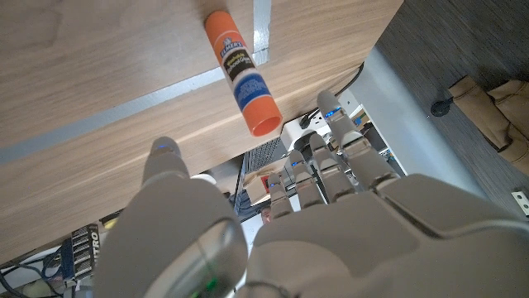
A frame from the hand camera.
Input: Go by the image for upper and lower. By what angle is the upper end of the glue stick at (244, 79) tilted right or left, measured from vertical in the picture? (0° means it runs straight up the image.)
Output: 27° left
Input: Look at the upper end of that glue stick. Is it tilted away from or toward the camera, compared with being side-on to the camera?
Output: away
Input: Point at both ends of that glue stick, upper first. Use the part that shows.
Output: (211, 13) and (271, 131)
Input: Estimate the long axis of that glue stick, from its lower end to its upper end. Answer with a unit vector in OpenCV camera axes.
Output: (-0.45, -0.85, 0.27)
